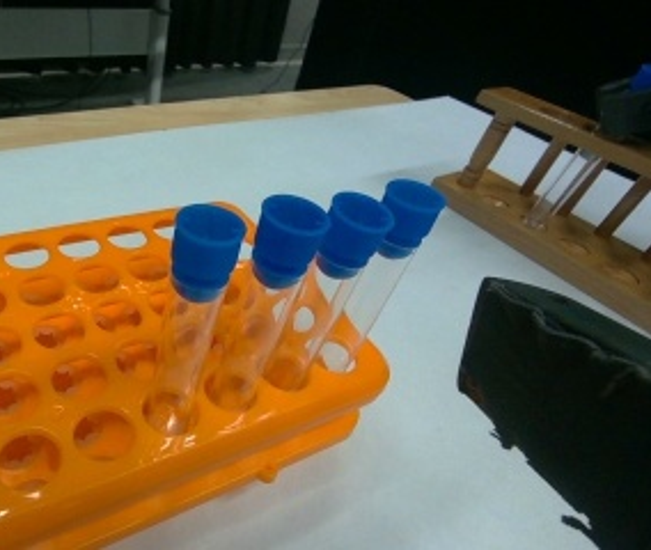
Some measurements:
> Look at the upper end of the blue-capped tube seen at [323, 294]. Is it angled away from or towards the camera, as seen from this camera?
Towards.
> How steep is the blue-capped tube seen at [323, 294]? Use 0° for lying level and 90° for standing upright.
85°.
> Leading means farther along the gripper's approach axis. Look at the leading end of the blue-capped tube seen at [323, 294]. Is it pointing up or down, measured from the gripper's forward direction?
Down.
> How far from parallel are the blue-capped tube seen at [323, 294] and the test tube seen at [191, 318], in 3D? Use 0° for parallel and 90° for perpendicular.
1°.
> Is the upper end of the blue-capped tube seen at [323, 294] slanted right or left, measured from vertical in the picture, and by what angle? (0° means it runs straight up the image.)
Right by 27°.
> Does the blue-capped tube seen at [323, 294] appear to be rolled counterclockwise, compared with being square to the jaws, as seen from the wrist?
No.
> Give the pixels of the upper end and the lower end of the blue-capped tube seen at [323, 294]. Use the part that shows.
[371, 197] and [276, 386]
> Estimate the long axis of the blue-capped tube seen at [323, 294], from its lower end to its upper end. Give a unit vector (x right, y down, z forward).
(0.33, -0.70, -0.63)
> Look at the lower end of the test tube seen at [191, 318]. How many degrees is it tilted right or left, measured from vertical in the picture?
Left by 13°.
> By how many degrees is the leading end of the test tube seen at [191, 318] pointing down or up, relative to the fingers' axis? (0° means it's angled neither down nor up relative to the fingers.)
Down by 62°.
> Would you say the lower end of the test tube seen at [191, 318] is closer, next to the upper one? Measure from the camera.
No.
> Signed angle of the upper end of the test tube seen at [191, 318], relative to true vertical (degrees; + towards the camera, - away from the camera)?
5
